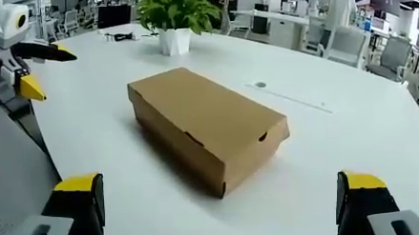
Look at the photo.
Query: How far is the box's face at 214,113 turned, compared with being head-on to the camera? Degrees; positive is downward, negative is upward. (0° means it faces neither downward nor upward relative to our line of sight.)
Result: -56
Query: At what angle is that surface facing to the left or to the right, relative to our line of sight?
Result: right by 3°
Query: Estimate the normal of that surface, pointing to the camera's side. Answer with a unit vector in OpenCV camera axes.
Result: (0.02, -0.82, -0.57)
